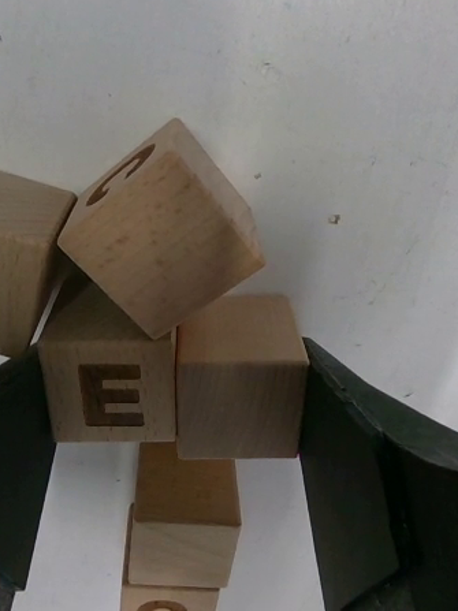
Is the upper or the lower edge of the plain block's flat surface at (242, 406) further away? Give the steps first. Normal (right, down, forward): (0.08, 0.48, -0.87)
Result: Lower.
